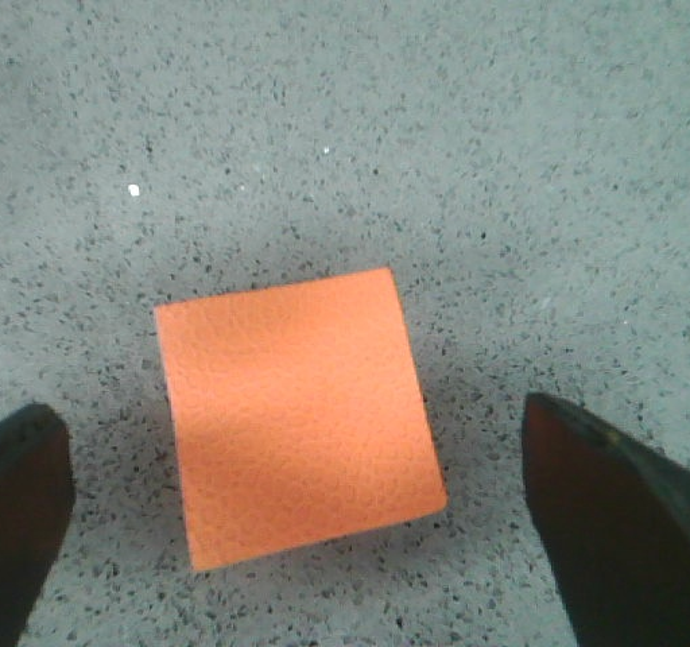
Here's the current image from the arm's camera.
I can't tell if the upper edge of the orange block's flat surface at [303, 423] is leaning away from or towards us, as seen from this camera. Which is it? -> Away.
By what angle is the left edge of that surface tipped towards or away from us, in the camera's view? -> Towards by 7 degrees.
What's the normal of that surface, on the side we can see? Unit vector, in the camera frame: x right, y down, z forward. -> x=0.17, y=-0.29, z=-0.94
